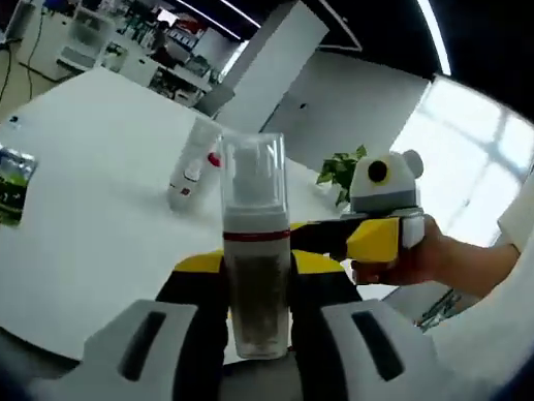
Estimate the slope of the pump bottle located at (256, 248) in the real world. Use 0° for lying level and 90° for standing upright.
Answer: 49 degrees.
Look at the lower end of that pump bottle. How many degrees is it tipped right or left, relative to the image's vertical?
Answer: Right by 2 degrees.
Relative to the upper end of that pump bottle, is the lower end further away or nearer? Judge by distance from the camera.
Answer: Further away.
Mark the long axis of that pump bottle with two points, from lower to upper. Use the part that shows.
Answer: (261, 359) and (253, 134)
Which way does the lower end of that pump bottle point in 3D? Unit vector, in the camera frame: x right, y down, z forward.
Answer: x=0.03, y=0.99, z=0.10
